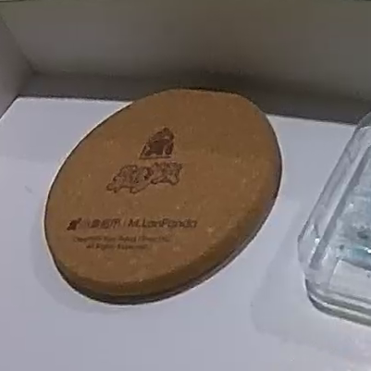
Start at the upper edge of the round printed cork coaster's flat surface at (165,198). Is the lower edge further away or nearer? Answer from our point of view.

nearer

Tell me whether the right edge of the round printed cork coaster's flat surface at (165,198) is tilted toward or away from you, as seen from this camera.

toward

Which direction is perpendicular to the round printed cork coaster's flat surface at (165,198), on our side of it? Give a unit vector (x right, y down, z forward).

(-0.36, -0.61, -0.70)

